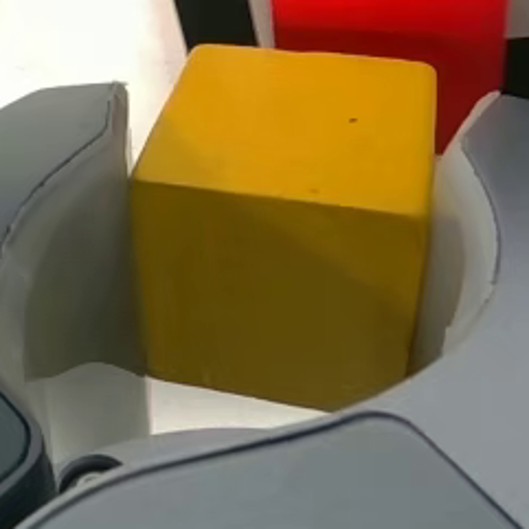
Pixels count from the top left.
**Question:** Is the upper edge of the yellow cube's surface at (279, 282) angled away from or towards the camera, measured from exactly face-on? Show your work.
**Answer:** Normal (right, down, forward): [-0.18, 0.53, -0.83]
Result: Towards the camera

